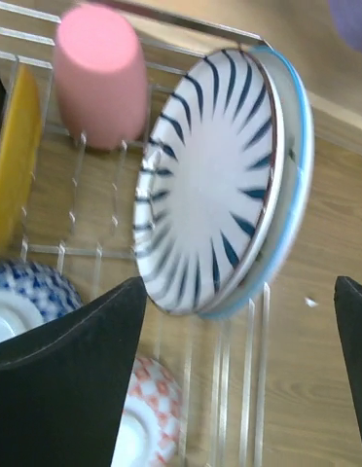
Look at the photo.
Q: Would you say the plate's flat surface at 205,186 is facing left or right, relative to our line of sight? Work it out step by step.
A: Normal (right, down, forward): [-0.85, -0.20, -0.48]
Result: Left
